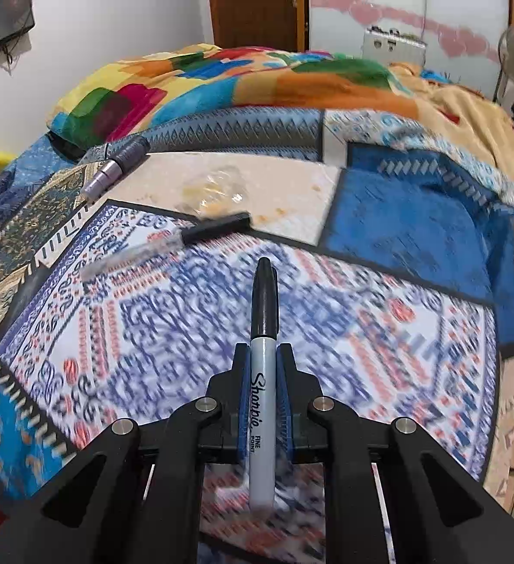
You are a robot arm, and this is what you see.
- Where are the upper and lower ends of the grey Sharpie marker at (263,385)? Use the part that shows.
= (265,257) and (260,511)
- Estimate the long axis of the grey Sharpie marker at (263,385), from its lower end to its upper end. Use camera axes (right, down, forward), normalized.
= (0.03, -0.84, 0.53)
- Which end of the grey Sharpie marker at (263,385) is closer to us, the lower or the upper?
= The lower end.
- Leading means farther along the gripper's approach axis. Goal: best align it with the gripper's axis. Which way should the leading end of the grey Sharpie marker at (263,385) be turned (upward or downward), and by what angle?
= Turn it downward by 44 degrees.
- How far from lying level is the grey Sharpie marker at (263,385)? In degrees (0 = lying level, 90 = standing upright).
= 1 degree.
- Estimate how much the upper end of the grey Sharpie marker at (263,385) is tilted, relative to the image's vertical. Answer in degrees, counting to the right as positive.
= 1
